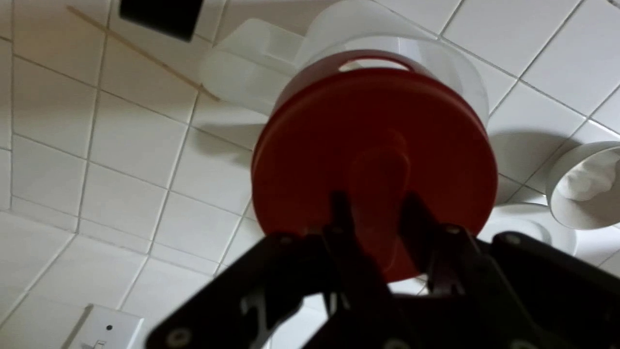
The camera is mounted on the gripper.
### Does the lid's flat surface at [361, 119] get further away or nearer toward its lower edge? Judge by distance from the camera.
further away

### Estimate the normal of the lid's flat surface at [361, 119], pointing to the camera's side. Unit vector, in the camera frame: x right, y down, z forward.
[-0.05, 0.51, -0.86]

